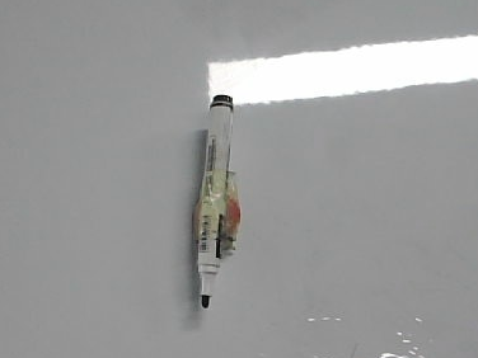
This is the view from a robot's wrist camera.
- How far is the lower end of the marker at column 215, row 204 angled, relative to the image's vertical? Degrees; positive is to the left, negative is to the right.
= 4
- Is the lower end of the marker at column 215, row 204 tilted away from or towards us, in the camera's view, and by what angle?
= 17 degrees towards
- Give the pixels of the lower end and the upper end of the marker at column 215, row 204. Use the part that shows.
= column 209, row 308 and column 222, row 95
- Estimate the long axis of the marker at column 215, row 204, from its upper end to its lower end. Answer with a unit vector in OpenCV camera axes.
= (-0.05, 0.95, -0.32)
